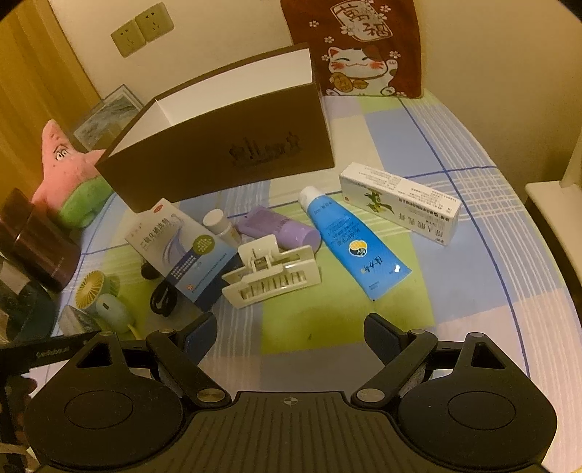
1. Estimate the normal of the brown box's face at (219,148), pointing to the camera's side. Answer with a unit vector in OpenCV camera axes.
[-0.03, 0.80, -0.60]
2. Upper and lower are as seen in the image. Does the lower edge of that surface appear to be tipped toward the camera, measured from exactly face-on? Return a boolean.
False
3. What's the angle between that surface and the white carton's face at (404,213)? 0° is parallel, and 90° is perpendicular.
41 degrees
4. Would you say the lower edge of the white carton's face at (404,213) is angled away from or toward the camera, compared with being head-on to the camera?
Away
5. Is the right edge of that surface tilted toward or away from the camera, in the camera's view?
Toward
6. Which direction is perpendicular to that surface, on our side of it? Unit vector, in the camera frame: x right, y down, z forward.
[-0.67, 0.64, -0.37]
